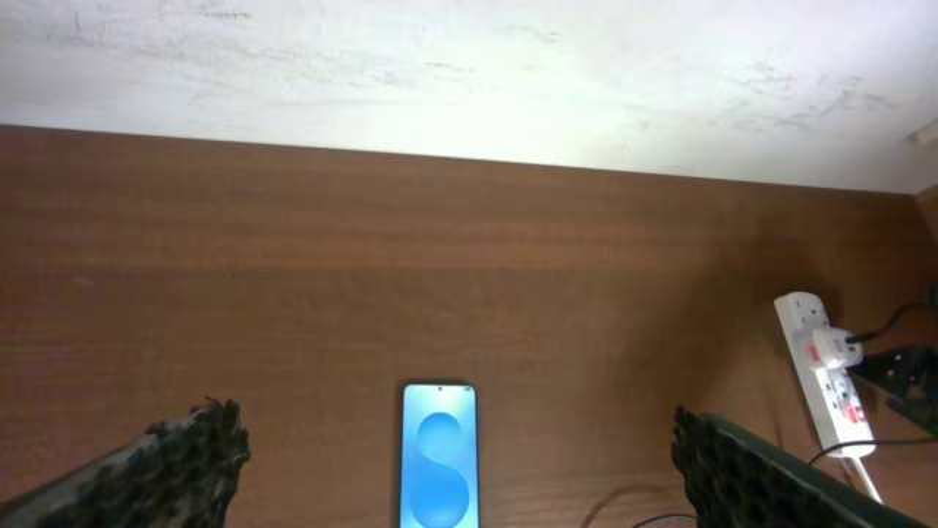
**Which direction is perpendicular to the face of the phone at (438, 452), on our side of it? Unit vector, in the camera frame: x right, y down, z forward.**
x=0.25, y=-0.38, z=-0.89

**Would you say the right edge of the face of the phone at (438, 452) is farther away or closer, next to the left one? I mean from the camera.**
farther away

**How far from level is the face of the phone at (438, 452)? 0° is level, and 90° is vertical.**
2°

